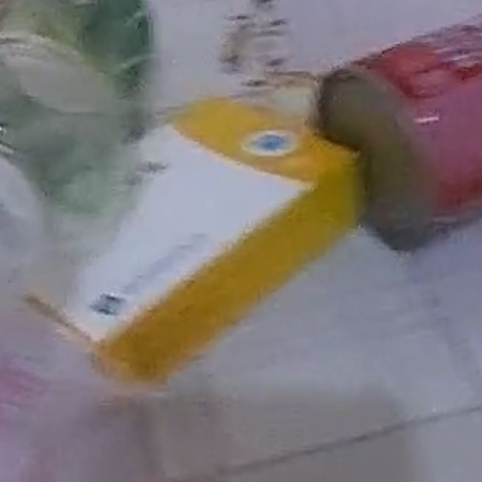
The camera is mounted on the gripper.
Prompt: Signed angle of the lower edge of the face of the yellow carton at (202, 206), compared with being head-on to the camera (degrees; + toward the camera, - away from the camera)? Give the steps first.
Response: Normal (right, down, forward): x=-0.10, y=-0.75, z=-0.65
Result: 52

